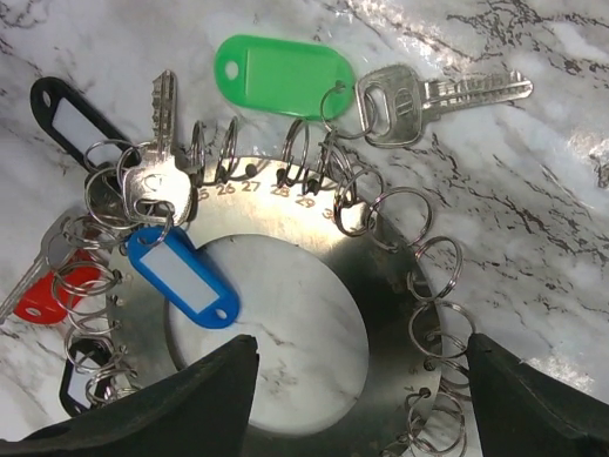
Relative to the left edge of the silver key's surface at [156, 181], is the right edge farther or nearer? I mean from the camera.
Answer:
nearer
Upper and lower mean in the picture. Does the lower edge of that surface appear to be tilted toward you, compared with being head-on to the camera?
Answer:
yes
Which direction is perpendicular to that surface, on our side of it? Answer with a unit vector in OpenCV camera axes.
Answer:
(-0.30, -0.07, -0.95)
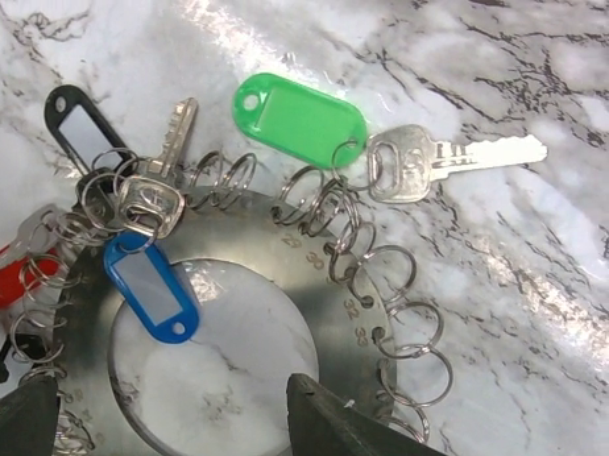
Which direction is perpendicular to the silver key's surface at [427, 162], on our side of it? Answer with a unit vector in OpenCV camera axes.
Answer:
(-0.12, 0.00, -0.99)
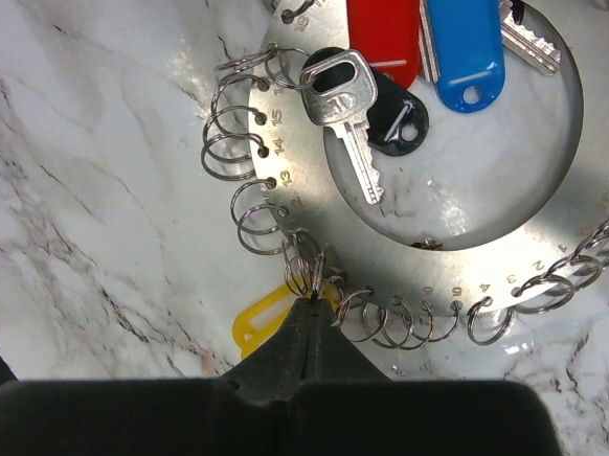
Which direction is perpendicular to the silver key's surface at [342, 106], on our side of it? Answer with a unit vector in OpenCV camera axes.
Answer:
(-0.06, 0.40, -0.91)
